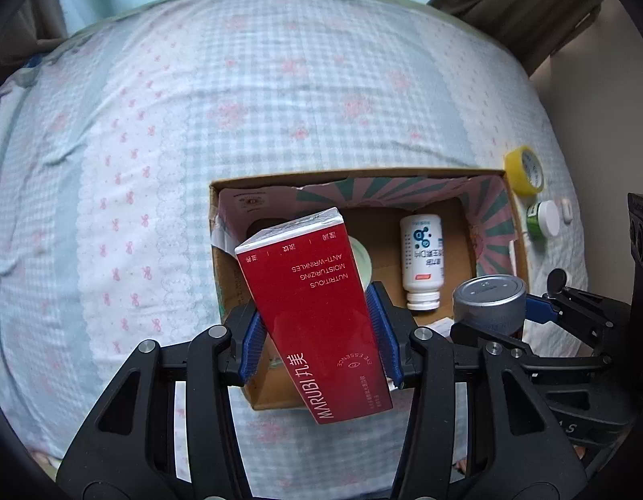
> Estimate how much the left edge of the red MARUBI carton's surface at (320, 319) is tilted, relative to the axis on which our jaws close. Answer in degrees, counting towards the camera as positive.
-1
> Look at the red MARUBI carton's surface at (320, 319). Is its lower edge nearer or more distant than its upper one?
more distant
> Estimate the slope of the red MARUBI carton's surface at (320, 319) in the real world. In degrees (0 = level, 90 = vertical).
21°
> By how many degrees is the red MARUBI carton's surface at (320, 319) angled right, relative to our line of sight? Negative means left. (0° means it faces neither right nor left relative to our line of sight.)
-1
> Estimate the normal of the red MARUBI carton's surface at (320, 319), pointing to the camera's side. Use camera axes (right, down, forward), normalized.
[-0.01, 0.24, -0.97]
